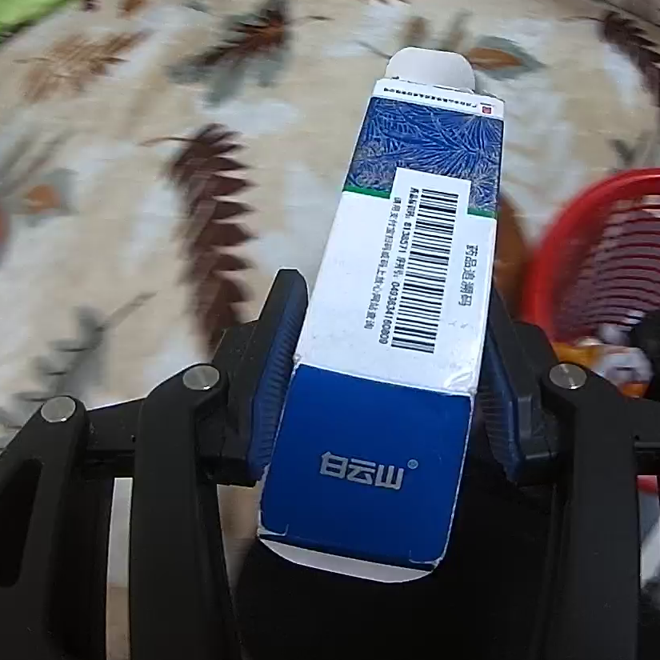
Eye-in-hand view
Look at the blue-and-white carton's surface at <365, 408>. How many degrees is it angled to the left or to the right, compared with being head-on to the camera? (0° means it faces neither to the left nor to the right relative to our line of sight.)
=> 1° left
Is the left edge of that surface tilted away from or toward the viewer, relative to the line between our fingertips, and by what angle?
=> 0°
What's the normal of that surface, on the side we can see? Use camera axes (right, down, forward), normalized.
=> (-0.09, -0.22, -0.97)
